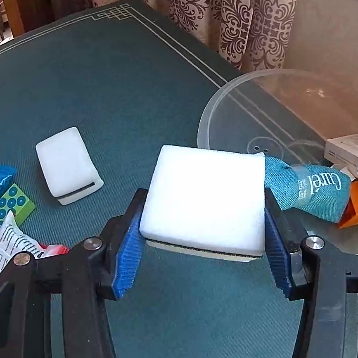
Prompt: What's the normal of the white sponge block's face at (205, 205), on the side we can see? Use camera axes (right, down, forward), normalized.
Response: (0.00, -0.46, -0.89)

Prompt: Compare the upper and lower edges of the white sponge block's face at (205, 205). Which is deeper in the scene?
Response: the upper edge

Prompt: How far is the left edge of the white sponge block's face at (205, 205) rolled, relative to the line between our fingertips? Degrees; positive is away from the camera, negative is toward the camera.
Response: -4

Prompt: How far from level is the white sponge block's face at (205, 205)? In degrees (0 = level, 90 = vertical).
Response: 2°

